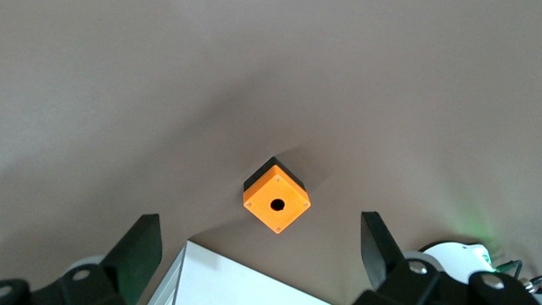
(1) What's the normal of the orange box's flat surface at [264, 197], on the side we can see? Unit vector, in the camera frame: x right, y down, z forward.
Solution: [0.07, 0.41, -0.91]
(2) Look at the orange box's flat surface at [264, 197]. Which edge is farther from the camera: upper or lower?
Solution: the lower edge
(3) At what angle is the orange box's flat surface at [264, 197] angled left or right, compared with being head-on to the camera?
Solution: right by 4 degrees
